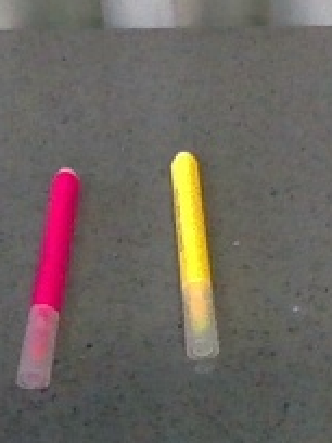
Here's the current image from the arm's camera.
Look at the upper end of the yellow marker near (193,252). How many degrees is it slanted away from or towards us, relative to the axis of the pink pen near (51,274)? 0 degrees.
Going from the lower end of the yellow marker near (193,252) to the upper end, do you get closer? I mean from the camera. Nope.
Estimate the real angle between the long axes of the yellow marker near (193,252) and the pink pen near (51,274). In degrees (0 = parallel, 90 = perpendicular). 4 degrees.
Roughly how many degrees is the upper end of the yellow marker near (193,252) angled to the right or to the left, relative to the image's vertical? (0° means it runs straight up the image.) Left by 5 degrees.
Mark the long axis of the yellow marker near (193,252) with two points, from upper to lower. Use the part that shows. (183,152) and (203,358)
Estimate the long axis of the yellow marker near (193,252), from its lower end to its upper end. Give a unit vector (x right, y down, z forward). (-0.05, -0.74, 0.67)
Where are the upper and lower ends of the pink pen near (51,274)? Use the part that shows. (69,168) and (31,388)
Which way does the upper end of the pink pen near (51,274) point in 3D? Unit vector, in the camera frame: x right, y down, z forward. (0.02, -0.74, 0.67)
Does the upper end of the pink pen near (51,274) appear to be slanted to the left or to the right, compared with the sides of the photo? Right.
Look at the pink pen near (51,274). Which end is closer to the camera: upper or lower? Lower.
